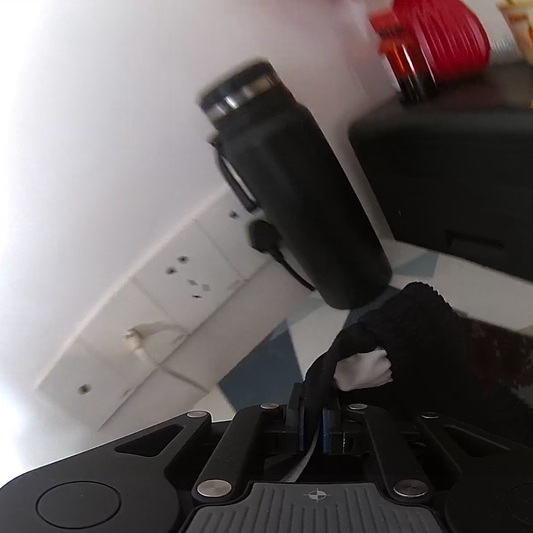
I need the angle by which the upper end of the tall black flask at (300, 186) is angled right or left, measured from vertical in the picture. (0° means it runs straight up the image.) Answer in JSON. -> {"direction": "left", "degrees": 31}
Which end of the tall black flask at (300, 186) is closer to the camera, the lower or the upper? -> Upper.
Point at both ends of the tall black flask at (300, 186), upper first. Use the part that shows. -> (229, 76) and (367, 302)
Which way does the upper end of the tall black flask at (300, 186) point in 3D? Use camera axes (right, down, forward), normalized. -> [-0.55, -0.75, -0.38]
